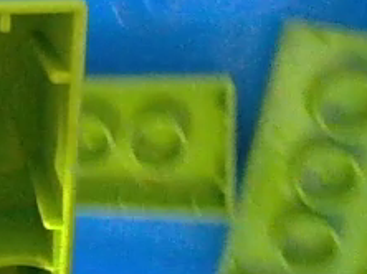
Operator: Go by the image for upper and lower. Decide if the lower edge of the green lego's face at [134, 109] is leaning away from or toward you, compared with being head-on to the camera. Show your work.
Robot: Normal (right, down, forward): [0.09, 0.29, -0.95]
Result: away from me
